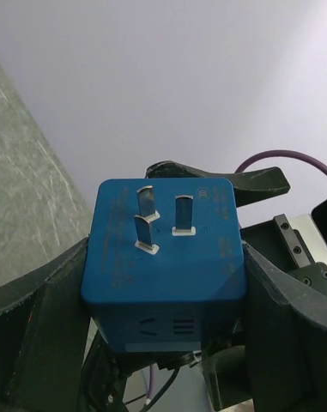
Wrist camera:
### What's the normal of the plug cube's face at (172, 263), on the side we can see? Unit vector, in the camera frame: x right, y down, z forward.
(-0.02, -0.61, -0.79)

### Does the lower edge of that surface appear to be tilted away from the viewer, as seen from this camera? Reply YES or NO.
NO

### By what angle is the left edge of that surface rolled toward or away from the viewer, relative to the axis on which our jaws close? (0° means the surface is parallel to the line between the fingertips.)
toward by 2°

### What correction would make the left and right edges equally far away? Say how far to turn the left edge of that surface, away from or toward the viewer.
0°

